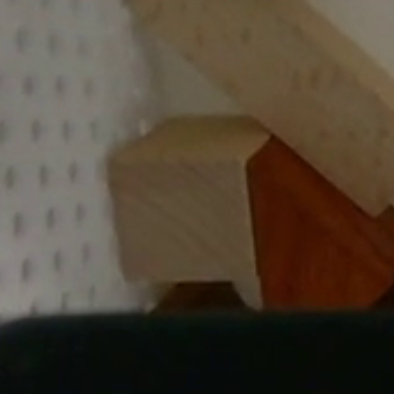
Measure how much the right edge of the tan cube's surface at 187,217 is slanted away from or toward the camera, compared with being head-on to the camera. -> 25° toward
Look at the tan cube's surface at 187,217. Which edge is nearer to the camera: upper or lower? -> upper
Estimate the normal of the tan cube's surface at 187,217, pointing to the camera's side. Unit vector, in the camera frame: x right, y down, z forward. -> x=-0.38, y=0.41, z=-0.83
